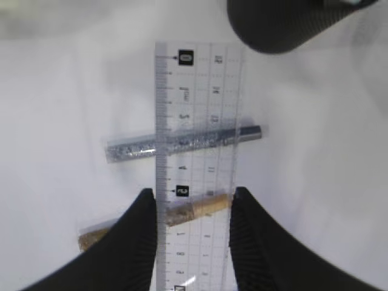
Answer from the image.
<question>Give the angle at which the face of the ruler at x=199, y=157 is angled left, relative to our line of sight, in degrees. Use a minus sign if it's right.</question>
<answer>-4</answer>
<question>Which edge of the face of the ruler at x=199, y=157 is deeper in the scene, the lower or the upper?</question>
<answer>the lower edge</answer>
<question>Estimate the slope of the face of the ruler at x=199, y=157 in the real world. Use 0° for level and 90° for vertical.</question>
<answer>17 degrees</answer>
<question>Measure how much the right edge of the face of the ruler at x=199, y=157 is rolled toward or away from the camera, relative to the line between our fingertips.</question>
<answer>away from the camera by 1 degree</answer>
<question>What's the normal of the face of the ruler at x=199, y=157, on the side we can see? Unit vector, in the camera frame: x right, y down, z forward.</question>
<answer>(0.05, 0.38, -0.92)</answer>
